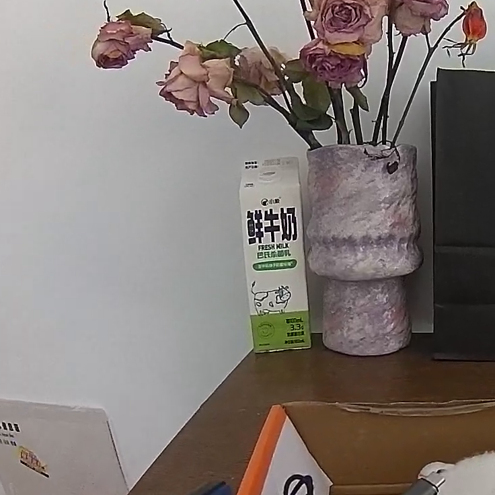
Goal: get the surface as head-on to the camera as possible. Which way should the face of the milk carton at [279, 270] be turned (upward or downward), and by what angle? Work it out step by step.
Normal (right, down, forward): (-0.13, 0.12, -0.98)
Result: turn it up by 9°
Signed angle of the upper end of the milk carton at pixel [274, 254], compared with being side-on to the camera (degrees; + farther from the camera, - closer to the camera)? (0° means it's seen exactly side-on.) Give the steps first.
Ends: upper [267, 159]; lower [283, 350]
Axis, lower to upper (right, down, forward): (-0.10, -0.99, -0.10)
Result: -7
